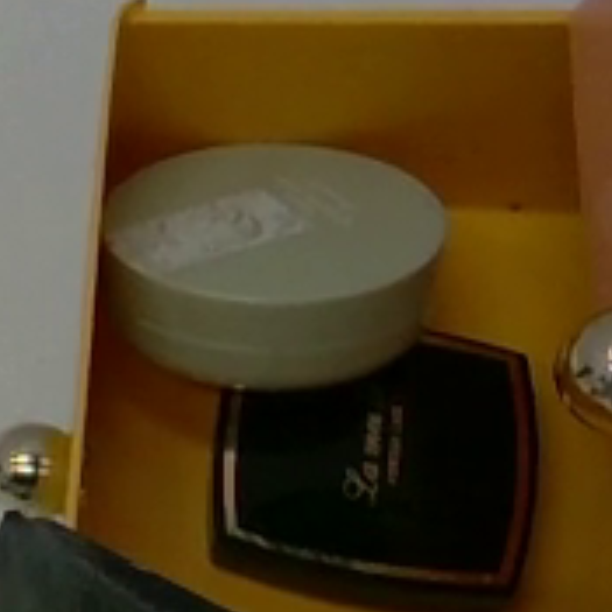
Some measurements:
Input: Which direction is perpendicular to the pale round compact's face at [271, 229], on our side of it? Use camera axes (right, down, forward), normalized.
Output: x=0.11, y=-0.77, z=-0.63
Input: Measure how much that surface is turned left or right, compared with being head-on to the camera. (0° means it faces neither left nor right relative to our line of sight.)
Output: 8° right
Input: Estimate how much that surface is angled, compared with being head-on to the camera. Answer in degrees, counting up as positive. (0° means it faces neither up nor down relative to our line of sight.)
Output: 53
